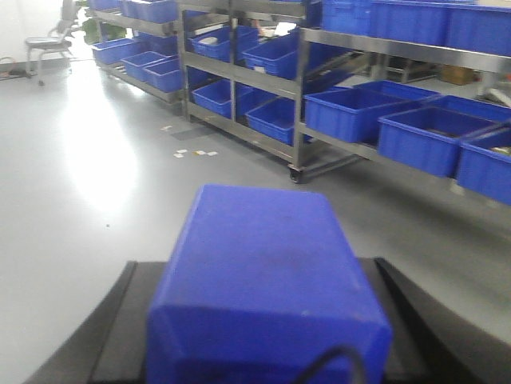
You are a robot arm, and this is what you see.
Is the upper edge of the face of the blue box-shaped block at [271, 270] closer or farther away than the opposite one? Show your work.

Normal (right, down, forward): x=0.03, y=-0.90, z=-0.43
Result: Farther away.

